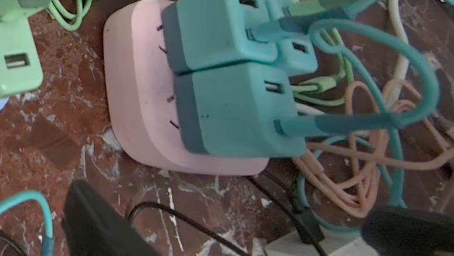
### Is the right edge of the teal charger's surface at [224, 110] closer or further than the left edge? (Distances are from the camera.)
closer

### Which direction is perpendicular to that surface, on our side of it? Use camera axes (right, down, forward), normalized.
x=-0.61, y=-0.04, z=-0.79

